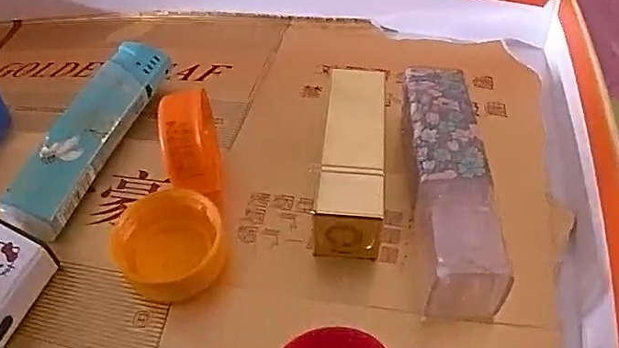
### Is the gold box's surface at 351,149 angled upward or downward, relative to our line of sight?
up

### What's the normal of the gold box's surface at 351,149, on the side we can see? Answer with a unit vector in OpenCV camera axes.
x=0.00, y=-0.68, z=-0.73

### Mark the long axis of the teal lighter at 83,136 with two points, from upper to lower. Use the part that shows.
156,45 and 17,230

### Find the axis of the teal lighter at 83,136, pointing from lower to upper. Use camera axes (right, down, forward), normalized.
x=0.30, y=-0.71, z=0.64

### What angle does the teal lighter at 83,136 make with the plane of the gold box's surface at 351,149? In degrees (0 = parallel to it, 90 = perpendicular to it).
1 deg

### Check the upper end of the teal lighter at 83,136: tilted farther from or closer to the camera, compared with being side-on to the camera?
farther

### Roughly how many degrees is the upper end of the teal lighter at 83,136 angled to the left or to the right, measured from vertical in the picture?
37 deg right

